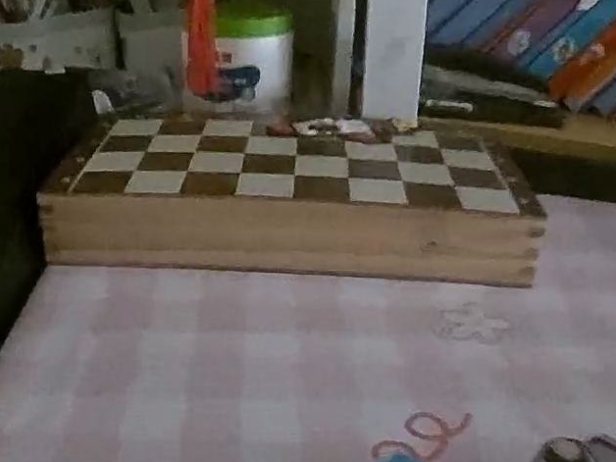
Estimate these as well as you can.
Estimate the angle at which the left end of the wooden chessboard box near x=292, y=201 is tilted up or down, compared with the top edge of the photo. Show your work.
Ends: left x=39, y=192; right x=544, y=225
Result: Up by 4 deg
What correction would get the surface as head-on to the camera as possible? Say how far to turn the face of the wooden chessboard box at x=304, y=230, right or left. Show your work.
Normal (right, down, forward): (-0.01, 0.37, -0.93)
Result: Turn it right by 1 deg
